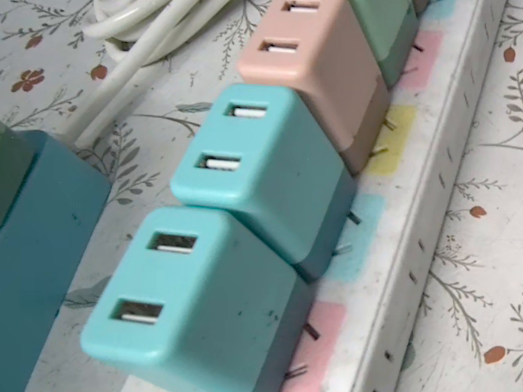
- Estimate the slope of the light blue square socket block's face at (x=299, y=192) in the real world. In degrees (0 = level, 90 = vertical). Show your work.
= Normal (right, down, forward): [0.78, 0.05, -0.63]
Up: [-0.47, -0.57, -0.67]
Result: 88°
